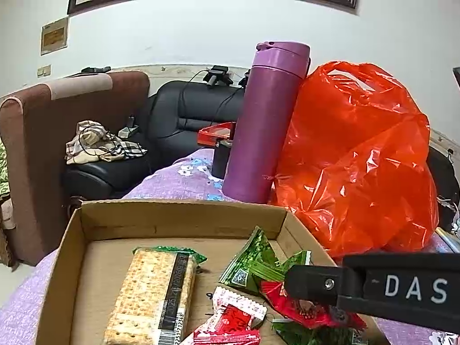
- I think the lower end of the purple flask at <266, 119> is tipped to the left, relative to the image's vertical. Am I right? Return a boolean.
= True
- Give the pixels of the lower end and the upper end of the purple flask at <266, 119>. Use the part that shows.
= <242, 201> and <291, 40>
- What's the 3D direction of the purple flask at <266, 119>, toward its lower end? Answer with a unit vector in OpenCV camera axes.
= [-0.24, 0.95, 0.21]
